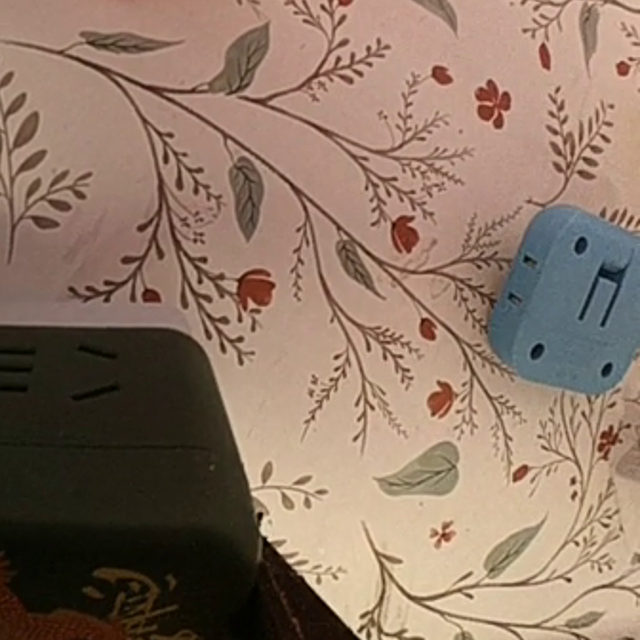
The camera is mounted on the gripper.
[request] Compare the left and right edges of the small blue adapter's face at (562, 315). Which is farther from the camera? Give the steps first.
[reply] Normal (right, down, forward): (0.33, 0.38, -0.86)
Result: Right.
